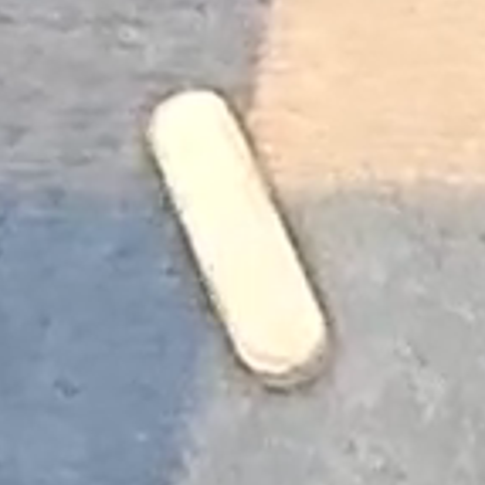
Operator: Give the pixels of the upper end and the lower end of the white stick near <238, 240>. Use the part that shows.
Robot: <176, 92> and <299, 387>
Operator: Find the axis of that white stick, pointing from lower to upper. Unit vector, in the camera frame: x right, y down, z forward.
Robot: (-0.34, -0.80, 0.49)
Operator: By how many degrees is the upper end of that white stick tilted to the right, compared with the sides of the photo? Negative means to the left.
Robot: -23
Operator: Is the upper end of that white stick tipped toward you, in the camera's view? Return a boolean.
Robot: false
